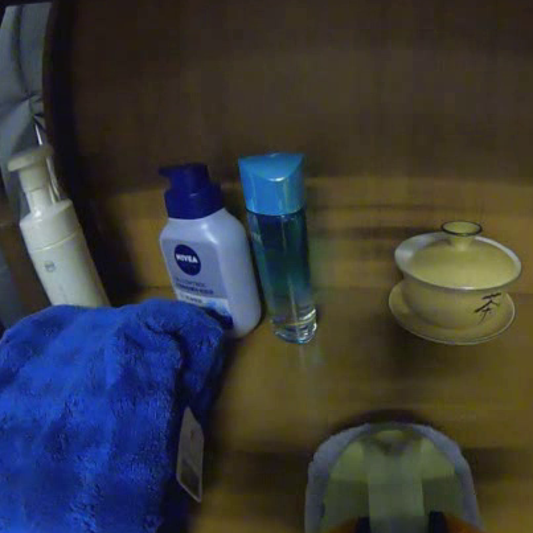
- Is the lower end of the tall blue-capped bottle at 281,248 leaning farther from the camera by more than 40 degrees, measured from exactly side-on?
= no
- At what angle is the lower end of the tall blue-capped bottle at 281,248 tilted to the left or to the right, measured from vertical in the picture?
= right by 11 degrees
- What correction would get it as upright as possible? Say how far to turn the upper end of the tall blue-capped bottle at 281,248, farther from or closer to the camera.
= turn it closer to the camera by 4 degrees
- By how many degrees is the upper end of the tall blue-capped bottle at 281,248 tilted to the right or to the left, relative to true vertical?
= 0 degrees
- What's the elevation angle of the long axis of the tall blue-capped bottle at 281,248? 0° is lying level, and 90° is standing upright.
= 86 degrees
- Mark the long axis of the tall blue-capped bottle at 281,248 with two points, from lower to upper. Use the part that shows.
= 302,344 and 266,153
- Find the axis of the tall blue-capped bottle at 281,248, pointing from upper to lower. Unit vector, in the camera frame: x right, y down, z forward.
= [0.19, 0.90, 0.39]
